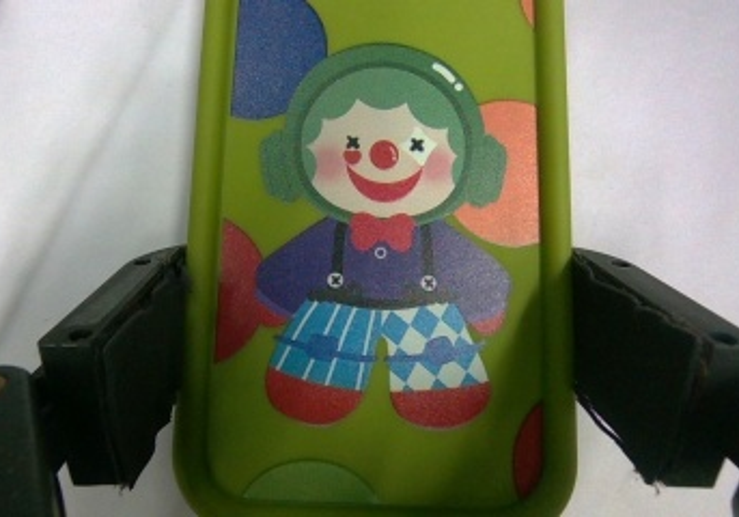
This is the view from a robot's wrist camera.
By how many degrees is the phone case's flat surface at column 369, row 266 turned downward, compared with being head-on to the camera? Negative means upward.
-5
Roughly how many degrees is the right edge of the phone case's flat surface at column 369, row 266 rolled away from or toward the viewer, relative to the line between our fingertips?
1 degree toward.
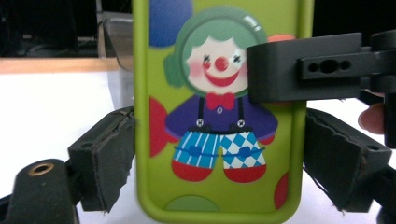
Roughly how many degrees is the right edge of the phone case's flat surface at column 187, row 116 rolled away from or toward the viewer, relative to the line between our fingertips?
2 degrees toward.
